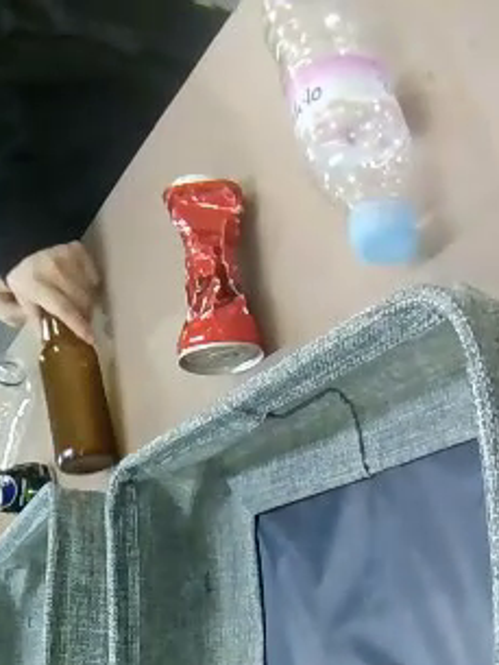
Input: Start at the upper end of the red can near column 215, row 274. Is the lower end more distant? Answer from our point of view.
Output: No
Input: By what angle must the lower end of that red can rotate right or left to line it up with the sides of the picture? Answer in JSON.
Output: {"turn": "left", "degrees": 6}
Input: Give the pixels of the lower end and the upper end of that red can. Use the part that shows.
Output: column 224, row 372 and column 204, row 175
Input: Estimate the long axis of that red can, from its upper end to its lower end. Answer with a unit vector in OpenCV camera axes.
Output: x=0.07, y=0.88, z=-0.47
